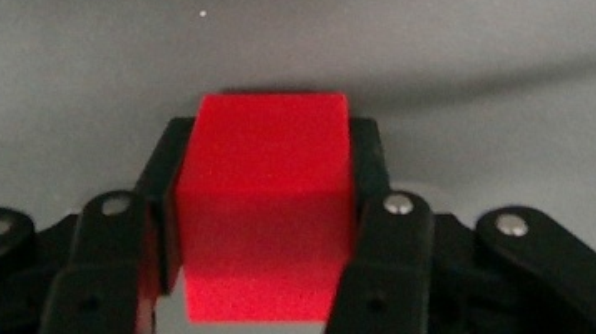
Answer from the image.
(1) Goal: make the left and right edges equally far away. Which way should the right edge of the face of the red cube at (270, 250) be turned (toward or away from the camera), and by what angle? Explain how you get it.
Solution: Normal (right, down, forward): (-0.02, 0.58, -0.82)
Result: Turn it 4 degrees away from the camera.
